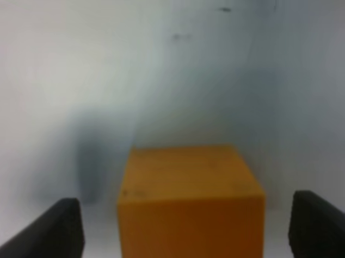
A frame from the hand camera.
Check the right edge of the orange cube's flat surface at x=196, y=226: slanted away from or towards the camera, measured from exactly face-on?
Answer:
Away.
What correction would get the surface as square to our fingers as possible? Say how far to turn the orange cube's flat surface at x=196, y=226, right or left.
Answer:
Turn it left by 3 degrees.
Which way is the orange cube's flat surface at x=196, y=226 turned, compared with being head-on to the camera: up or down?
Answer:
Down.
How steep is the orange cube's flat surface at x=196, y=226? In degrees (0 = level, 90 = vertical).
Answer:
2 degrees.
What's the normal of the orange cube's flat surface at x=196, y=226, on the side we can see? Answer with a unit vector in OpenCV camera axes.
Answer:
[0.08, 0.26, -0.96]
